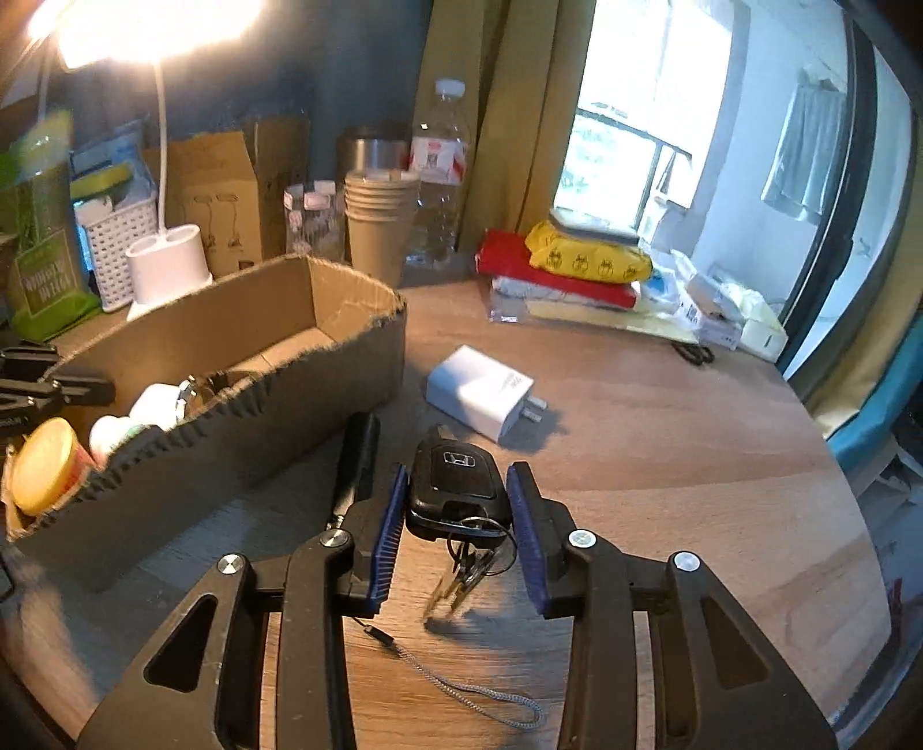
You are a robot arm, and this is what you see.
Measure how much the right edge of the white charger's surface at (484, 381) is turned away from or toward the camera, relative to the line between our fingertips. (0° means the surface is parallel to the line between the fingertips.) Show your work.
Normal (right, down, forward): x=0.13, y=-0.74, z=-0.66
Line between the fingertips: x=1.00, y=0.00, z=0.02
Result: 6° away.
